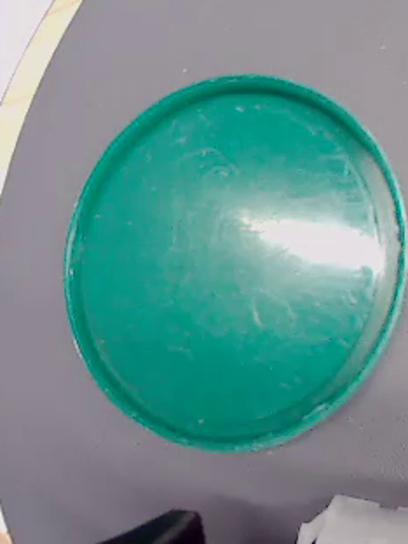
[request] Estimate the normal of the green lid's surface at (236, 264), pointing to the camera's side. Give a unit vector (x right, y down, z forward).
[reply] (-0.42, -0.13, -0.90)
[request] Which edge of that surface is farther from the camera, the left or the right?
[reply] the left edge
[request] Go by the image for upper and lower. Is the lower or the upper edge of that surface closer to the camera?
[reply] the lower edge
